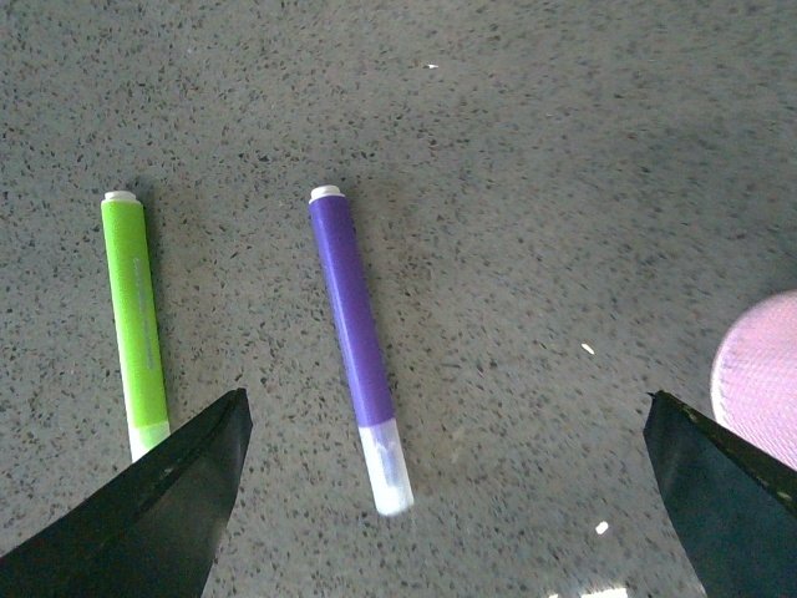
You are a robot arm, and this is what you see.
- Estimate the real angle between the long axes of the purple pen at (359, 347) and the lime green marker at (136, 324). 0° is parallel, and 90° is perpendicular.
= 5°
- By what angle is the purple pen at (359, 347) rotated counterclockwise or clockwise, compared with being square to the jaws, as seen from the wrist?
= counterclockwise by 16°
